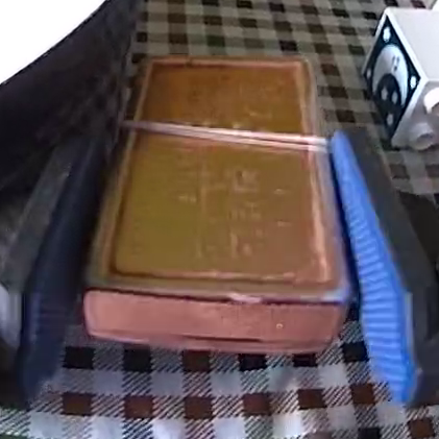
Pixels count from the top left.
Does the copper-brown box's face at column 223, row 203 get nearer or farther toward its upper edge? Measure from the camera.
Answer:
Farther.
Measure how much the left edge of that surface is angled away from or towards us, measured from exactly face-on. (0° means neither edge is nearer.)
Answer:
Towards us by 3°.
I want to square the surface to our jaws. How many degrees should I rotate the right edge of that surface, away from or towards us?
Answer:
Turn it towards us by 1°.
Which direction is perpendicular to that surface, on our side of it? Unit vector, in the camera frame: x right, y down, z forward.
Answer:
[0.04, -0.68, -0.73]
